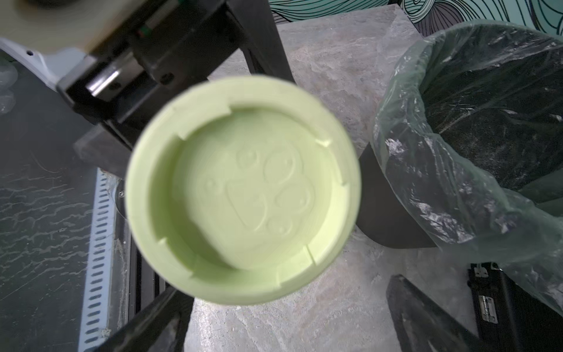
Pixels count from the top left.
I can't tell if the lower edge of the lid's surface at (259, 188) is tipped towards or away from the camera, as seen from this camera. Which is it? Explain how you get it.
Normal (right, down, forward): x=0.09, y=0.22, z=-0.97
Result: Away from the camera
